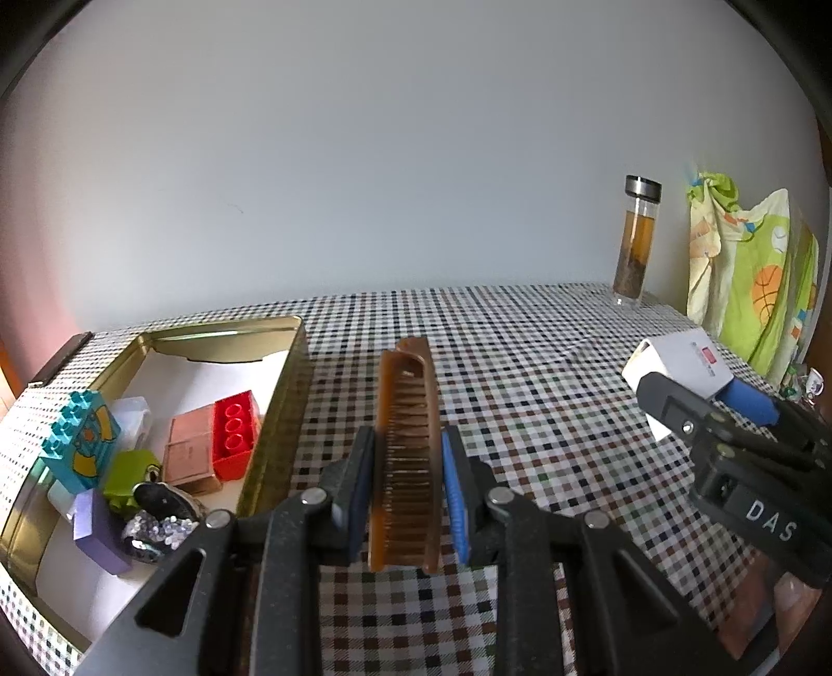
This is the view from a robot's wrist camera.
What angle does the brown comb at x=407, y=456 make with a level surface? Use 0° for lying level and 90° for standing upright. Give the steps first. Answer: Ends: upper x=407, y=337; lower x=407, y=573
Axis, lower to upper (right, down, forward): x=-0.01, y=-0.81, z=0.58
Up: x=0.01, y=-0.87, z=-0.49
Result: 25°
